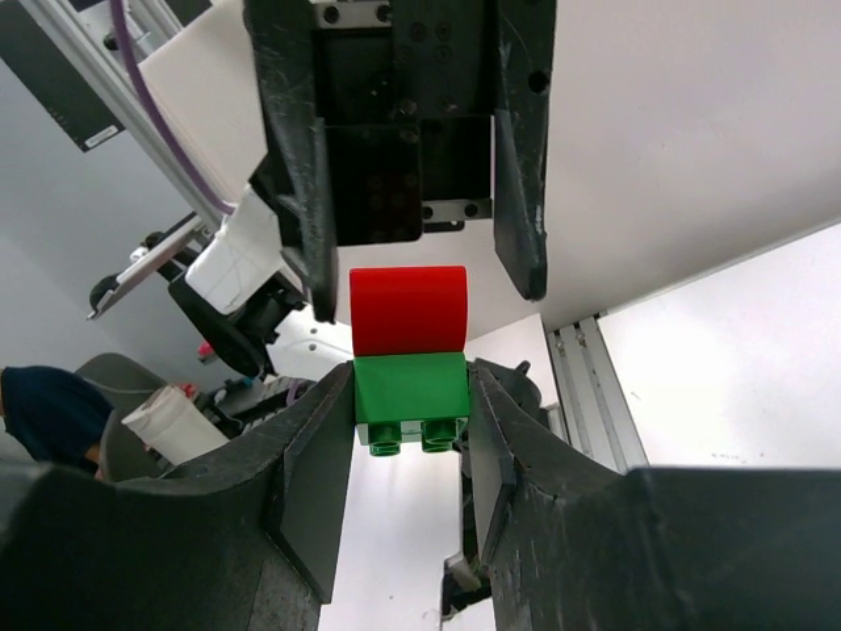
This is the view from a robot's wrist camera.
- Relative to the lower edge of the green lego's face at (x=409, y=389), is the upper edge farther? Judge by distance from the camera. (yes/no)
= yes
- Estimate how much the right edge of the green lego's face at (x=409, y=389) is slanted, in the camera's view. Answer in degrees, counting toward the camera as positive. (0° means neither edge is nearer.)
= -1
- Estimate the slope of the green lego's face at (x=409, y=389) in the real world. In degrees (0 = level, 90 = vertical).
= 45 degrees
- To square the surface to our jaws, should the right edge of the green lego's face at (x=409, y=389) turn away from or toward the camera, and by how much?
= turn it toward the camera by 4 degrees
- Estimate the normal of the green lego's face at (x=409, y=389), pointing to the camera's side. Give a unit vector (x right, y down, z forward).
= (0.04, -0.45, -0.89)
